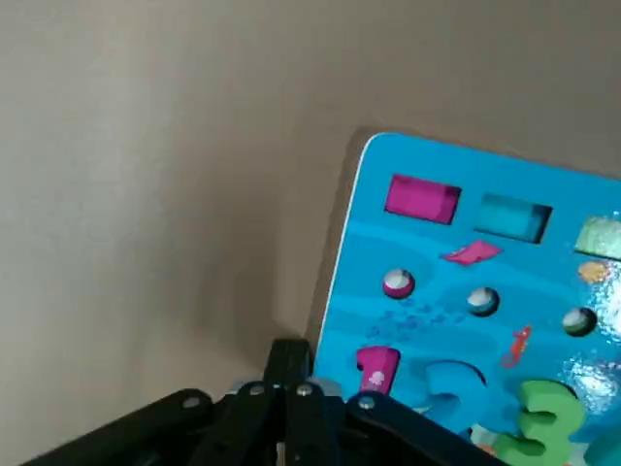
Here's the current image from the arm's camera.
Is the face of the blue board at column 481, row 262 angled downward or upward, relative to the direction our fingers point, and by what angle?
6 deg downward
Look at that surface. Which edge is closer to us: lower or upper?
The upper edge
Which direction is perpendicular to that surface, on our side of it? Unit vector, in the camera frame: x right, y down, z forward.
[-0.04, 0.22, -0.97]
